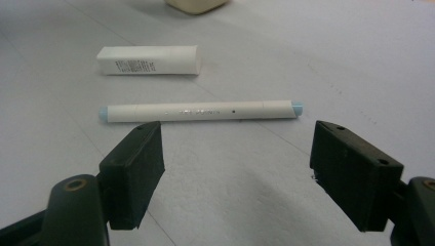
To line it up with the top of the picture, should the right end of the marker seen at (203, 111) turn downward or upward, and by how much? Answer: turn it 1° down
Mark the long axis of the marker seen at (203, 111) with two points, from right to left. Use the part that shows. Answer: (302, 109) and (99, 113)
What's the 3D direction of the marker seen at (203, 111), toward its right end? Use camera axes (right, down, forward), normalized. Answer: x=1.00, y=-0.02, z=-0.02
